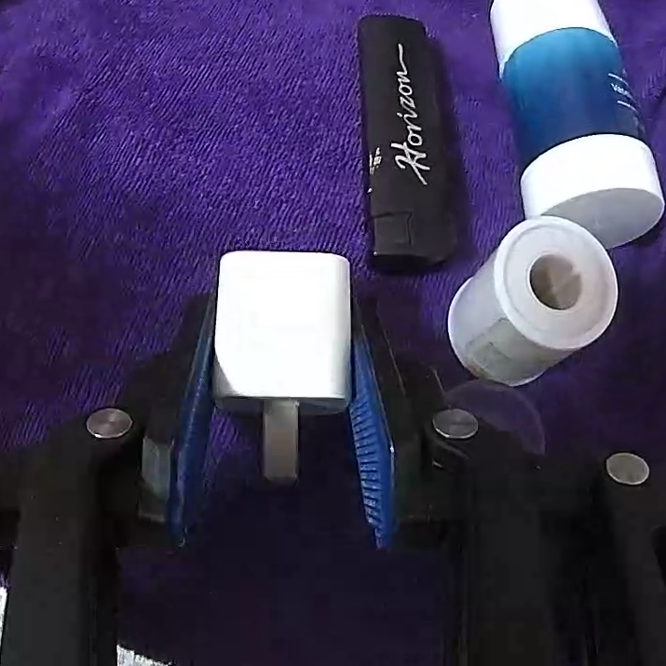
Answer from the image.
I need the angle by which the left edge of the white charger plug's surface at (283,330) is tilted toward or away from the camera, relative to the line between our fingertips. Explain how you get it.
Normal (right, down, forward): x=0.08, y=-0.25, z=-0.97
Line between the fingertips: x=1.00, y=-0.01, z=0.09
Result: 0°.
